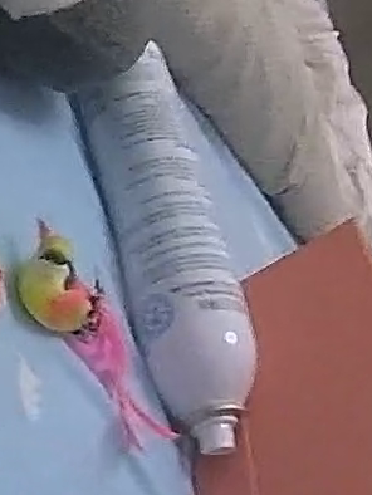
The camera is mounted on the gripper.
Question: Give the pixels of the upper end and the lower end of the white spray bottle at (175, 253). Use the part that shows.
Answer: (113, 57) and (220, 454)

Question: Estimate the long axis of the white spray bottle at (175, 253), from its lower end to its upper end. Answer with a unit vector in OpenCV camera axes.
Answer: [-0.25, -0.86, 0.44]

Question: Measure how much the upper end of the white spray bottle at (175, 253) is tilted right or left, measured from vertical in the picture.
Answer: Left by 15°

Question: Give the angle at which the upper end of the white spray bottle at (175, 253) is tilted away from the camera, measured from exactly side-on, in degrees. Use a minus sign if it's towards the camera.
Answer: 27

